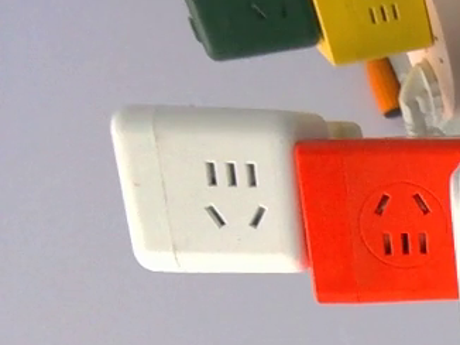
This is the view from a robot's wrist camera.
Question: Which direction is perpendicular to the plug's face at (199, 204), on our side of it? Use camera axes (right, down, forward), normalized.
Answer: [-0.34, 0.03, -0.94]

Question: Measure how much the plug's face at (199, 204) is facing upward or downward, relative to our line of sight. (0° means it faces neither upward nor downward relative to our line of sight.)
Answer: downward by 5°

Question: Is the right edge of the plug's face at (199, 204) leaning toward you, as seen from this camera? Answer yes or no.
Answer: yes

